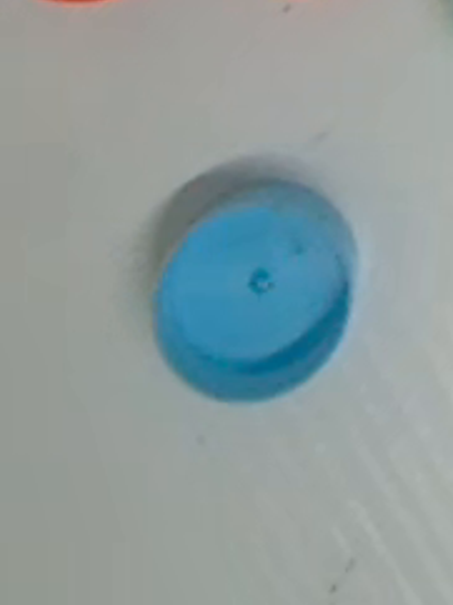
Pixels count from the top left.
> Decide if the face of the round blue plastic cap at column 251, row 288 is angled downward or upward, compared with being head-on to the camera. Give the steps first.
Normal (right, down, forward): [-0.20, 0.40, -0.90]
Result: Down
